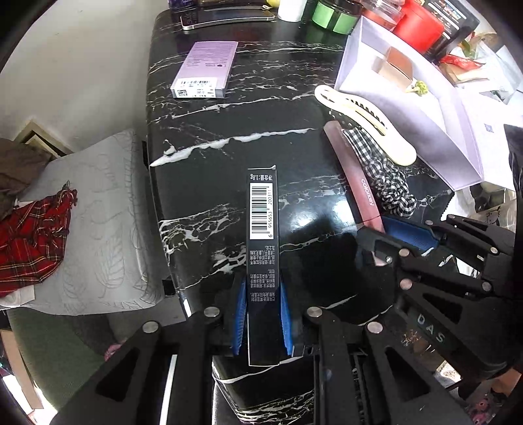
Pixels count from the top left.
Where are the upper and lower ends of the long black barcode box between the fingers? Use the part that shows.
(262, 165) and (263, 366)
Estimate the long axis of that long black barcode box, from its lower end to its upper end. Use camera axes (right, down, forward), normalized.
[-0.01, -0.98, 0.22]
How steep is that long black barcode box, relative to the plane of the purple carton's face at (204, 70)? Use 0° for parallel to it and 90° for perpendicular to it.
2 degrees
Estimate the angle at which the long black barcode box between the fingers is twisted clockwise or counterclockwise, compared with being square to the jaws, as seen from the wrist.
CCW by 1 degree
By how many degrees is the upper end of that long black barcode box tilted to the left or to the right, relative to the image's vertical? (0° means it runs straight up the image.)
0 degrees
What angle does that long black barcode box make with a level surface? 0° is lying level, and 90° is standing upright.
2 degrees
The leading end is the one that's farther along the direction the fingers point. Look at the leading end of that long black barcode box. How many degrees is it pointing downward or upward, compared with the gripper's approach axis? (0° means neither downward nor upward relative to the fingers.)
up by 64 degrees
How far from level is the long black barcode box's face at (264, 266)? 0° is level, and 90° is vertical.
5 degrees
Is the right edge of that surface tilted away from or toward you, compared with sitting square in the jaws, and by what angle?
away by 2 degrees
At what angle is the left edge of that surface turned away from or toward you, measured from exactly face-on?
toward by 4 degrees
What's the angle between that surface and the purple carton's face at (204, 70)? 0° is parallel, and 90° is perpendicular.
6 degrees
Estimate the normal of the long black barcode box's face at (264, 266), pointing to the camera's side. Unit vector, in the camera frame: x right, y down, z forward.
[0.05, -0.22, -0.97]
